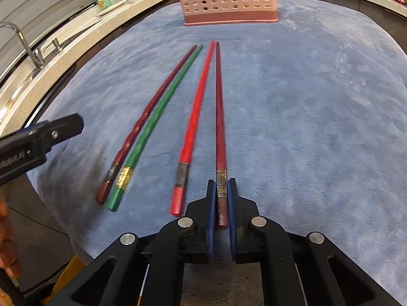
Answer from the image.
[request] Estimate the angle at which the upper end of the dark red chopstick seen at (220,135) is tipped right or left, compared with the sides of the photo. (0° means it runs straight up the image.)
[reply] Left by 2°
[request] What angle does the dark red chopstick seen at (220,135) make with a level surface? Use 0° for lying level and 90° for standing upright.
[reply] 0°
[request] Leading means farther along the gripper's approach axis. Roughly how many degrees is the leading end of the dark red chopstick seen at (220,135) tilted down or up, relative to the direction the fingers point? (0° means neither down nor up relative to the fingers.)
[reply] Up by 40°
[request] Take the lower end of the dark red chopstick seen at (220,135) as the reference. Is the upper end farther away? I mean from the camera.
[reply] Yes
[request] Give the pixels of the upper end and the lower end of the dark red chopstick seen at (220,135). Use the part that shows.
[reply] (217,42) and (223,228)
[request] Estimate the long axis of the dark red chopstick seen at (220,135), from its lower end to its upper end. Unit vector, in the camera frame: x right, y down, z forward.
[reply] (0.03, -0.85, 0.52)
